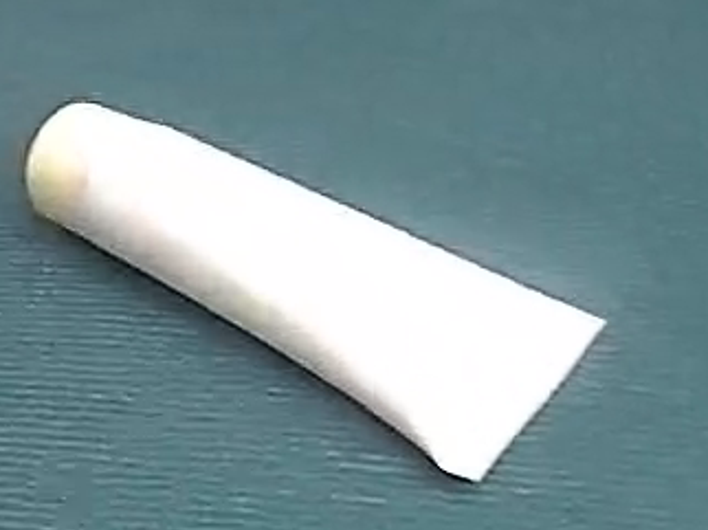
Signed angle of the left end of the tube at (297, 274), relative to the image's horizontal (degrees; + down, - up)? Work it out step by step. Ends: left (33, 138); right (554, 421)
Result: -28
